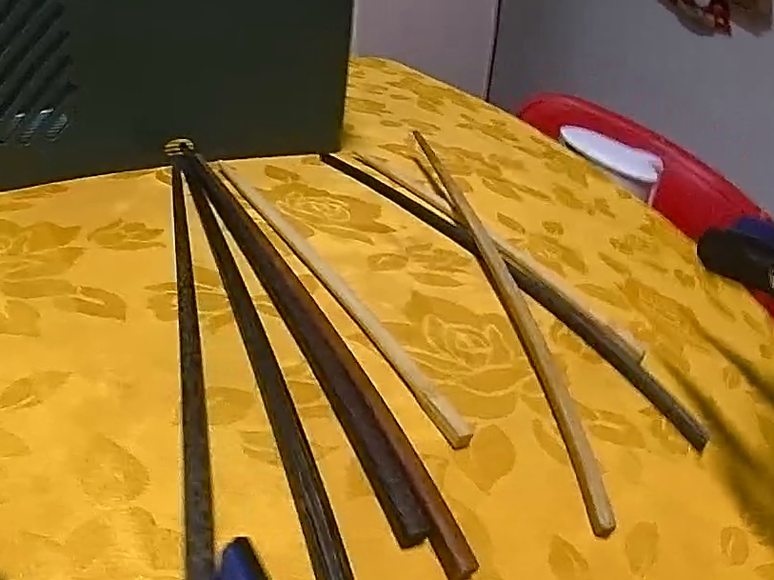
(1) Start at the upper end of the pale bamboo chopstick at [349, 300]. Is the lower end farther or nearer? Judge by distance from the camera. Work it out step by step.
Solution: Ends: lower [465, 446]; upper [219, 165]
Axis, upper to lower (right, down, forward): (0.54, 0.54, -0.64)
Result: nearer
